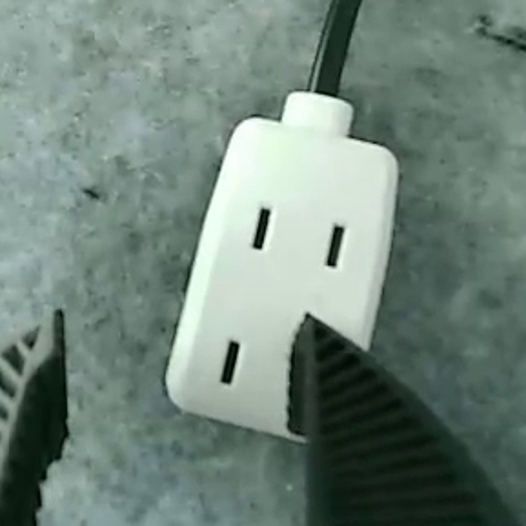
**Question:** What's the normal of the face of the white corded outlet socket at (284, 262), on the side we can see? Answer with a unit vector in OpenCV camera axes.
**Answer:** (-0.05, 0.03, -1.00)

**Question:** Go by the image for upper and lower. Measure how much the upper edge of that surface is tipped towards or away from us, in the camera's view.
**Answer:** towards us by 2°

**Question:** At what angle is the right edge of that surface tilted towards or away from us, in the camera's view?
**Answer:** towards us by 1°

